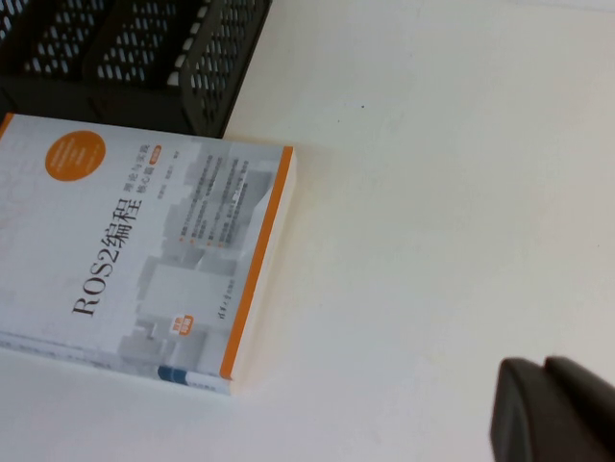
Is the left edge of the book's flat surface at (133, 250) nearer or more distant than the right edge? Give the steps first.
Normal (right, down, forward): (-0.09, -0.48, -0.87)
Result: More distant.

